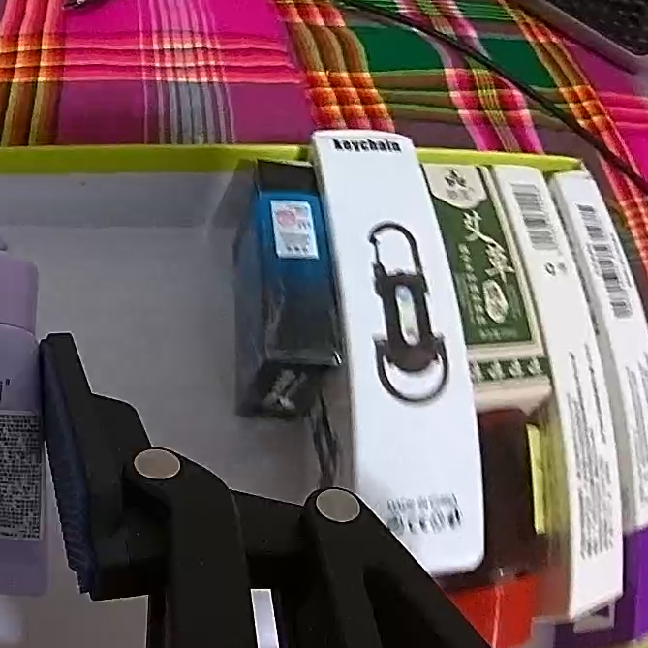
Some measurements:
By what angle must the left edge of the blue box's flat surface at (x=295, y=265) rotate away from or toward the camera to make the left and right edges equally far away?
turn it away from the camera by 11 degrees
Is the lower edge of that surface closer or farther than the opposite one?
closer
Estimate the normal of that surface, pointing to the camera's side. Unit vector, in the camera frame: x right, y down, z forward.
x=0.22, y=-0.43, z=-0.87
